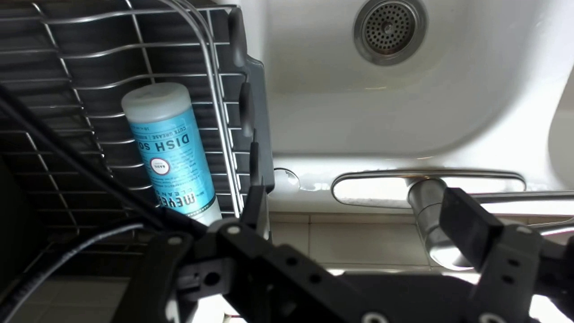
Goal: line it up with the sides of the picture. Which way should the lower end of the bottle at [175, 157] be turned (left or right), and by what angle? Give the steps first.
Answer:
Ends: lower [200, 227]; upper [150, 84]
Result: Turn it left by 19°.
